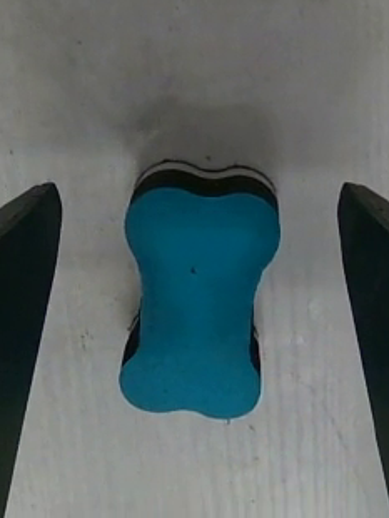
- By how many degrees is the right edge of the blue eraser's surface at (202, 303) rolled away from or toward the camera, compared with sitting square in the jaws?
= 0 degrees.
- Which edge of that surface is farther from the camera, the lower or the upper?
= The lower edge.
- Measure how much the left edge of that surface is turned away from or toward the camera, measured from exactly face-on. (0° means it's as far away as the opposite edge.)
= 0 degrees.
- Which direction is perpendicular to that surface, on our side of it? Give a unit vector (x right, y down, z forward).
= x=-0.01, y=0.50, z=-0.86
